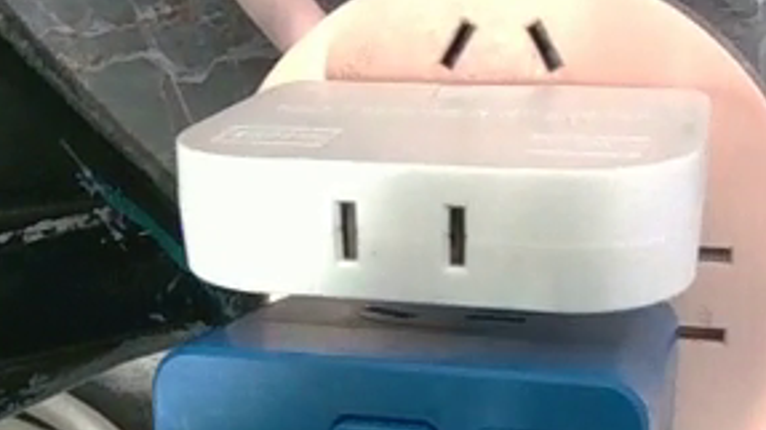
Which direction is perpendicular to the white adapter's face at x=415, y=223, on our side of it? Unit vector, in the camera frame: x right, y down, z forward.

[-0.20, 0.25, -0.95]

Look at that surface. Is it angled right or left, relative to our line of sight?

Left

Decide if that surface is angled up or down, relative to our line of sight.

Down

